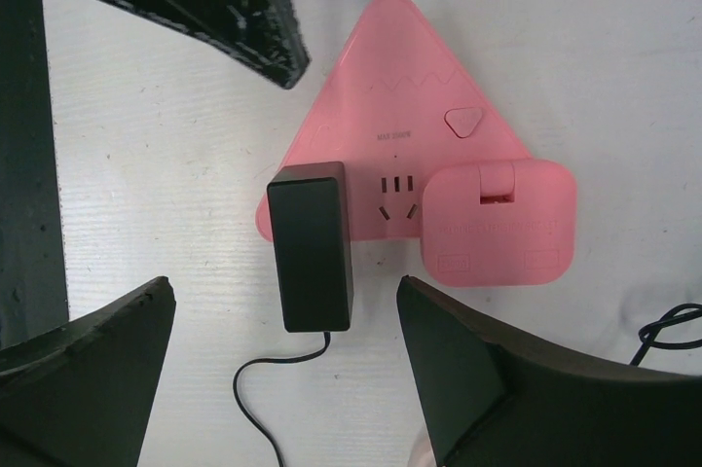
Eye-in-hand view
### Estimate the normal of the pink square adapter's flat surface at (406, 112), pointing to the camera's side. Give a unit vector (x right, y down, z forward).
(-0.07, 0.20, -0.98)

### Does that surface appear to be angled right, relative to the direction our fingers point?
No.

